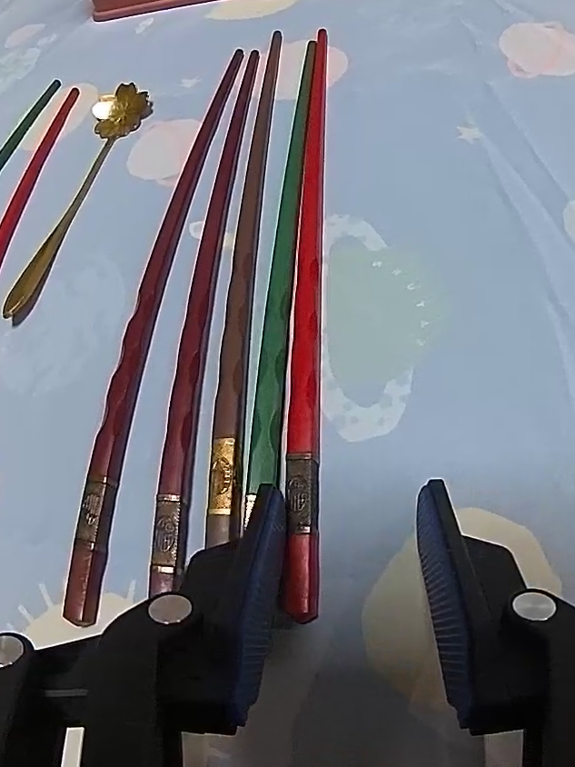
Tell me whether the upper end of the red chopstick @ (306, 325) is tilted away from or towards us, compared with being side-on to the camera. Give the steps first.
Ends: upper (322, 29); lower (301, 622)
Axis, lower to upper (right, down, forward): [0.04, -0.90, 0.44]
Result: Away

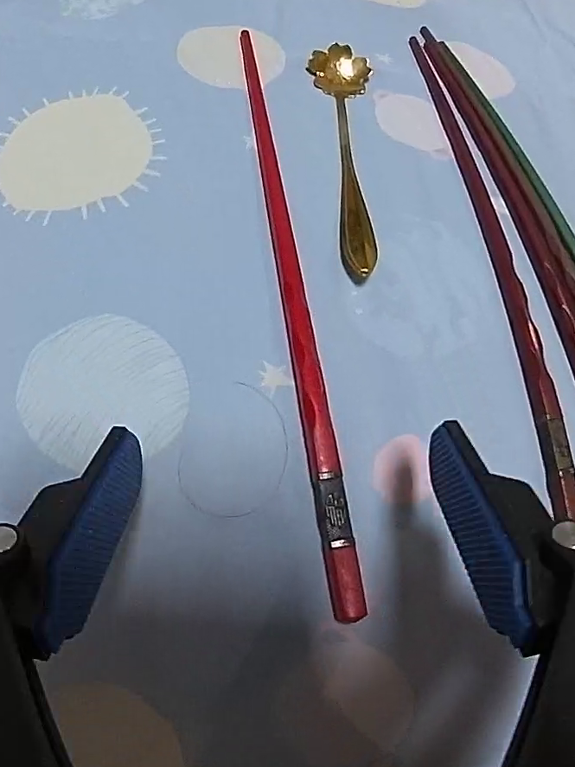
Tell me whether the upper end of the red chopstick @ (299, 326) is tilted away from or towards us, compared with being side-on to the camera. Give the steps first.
Ends: upper (243, 30); lower (352, 622)
Axis, lower to upper (right, down, forward): [-0.15, -0.93, 0.34]
Result: Away

